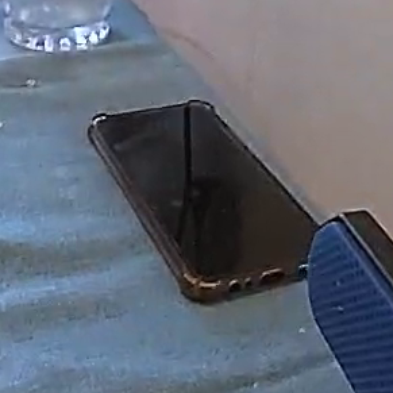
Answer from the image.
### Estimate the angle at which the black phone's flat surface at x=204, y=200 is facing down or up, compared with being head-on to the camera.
55 degrees up

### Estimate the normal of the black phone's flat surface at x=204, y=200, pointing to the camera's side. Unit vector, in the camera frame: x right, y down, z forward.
[0.07, -0.82, -0.57]

